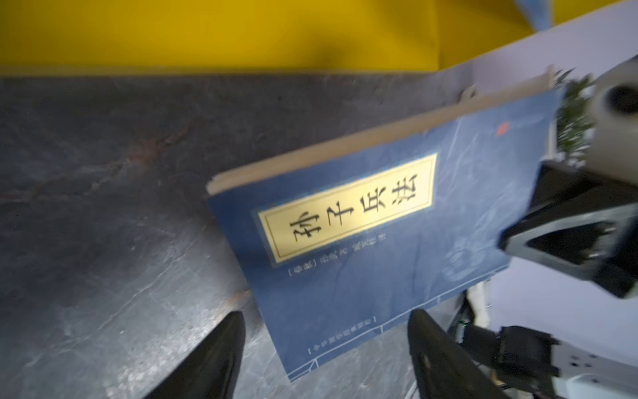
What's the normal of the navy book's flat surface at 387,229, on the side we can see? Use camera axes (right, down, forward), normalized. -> [0.30, 0.39, -0.87]
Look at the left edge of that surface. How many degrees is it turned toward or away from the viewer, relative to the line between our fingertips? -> 18° toward
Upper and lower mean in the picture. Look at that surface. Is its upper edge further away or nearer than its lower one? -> nearer
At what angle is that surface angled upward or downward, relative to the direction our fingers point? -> 3° up
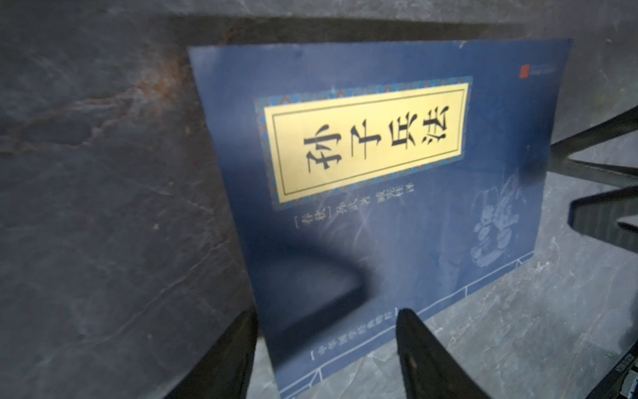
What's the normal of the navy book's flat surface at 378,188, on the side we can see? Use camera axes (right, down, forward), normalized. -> [0.37, 0.26, -0.89]
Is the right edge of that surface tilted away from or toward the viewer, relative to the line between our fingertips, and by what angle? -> 22° away
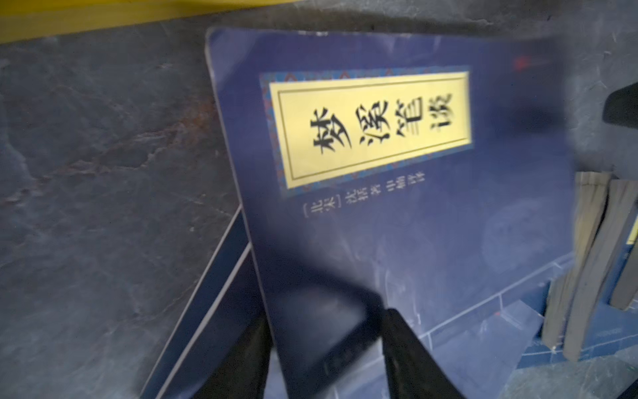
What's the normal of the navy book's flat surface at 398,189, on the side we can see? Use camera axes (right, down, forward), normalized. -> [0.35, 0.11, -0.93]
